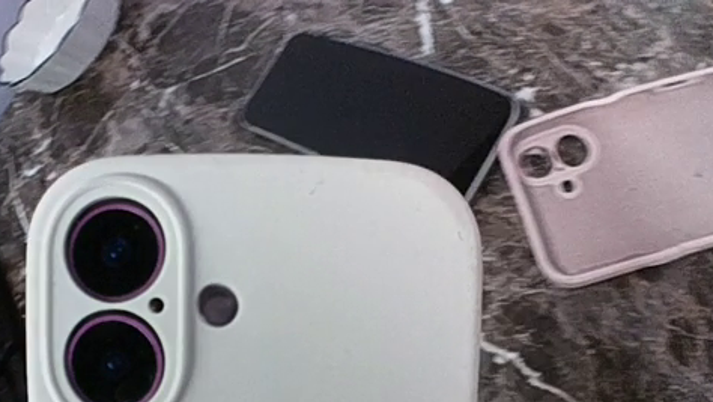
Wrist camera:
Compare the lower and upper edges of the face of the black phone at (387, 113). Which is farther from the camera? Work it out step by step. Normal (right, down, forward): [-0.37, -0.35, -0.86]
Result: The upper edge
